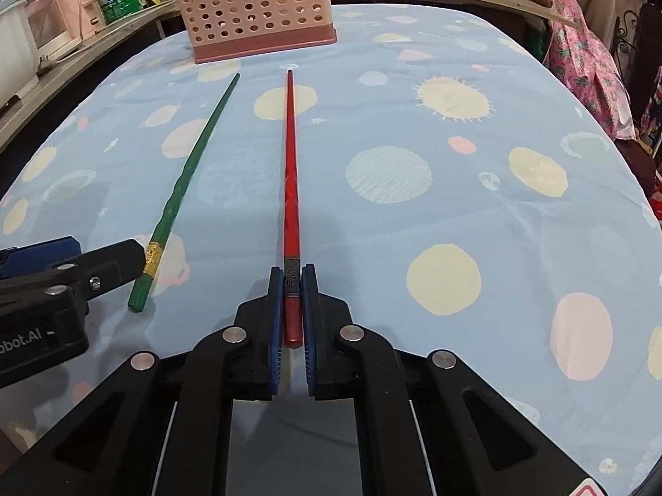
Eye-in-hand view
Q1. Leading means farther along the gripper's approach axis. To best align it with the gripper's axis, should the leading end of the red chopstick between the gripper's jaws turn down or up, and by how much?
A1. Turn it 33° down.

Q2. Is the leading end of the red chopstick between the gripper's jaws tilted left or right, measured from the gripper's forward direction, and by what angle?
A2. 1° left.

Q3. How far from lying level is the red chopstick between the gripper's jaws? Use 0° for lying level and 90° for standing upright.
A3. 1°.

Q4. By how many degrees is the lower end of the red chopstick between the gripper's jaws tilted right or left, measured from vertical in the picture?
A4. 1° right.

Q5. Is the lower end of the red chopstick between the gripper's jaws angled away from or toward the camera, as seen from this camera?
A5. Toward the camera.

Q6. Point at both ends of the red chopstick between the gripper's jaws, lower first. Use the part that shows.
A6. [293, 348] and [289, 70]

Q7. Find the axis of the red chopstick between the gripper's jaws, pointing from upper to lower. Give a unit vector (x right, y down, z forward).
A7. (0.09, 0.83, -0.55)

